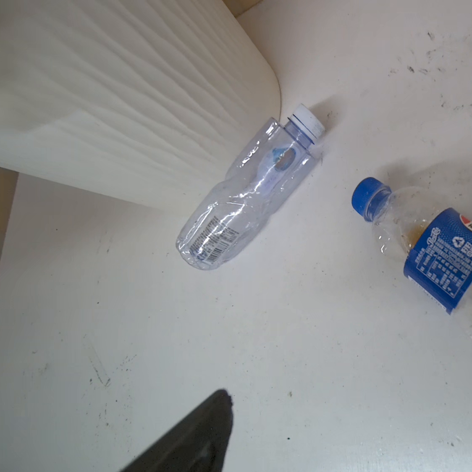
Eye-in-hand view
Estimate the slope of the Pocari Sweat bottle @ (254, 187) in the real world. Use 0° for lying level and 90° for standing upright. 0 degrees
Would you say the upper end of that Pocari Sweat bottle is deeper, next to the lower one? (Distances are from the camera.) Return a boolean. false
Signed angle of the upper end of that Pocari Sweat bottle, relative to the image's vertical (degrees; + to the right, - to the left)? 39
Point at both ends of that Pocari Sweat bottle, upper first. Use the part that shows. (313, 114) and (192, 265)
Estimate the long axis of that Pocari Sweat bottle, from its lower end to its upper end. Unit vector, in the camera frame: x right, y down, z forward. (0.59, -0.75, -0.32)
